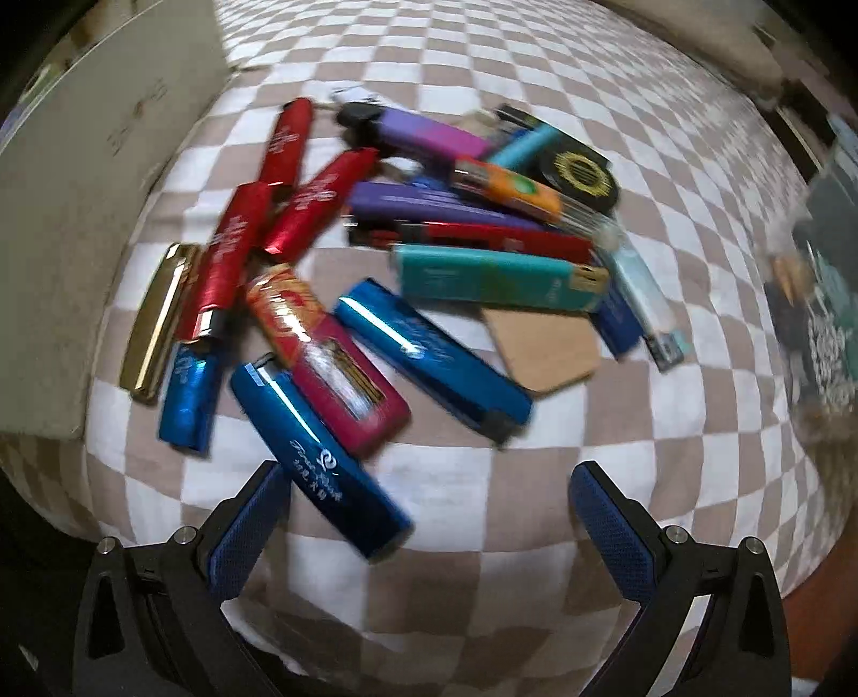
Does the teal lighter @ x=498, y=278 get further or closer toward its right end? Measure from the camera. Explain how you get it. Ends: right x=607, y=295; left x=389, y=269
Axis, left to right (right, down, forward): (1.00, 0.06, 0.08)
Result: Further
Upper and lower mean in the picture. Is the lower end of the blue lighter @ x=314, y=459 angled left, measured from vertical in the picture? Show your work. Ends: lower x=394, y=548; upper x=244, y=362
Result: No
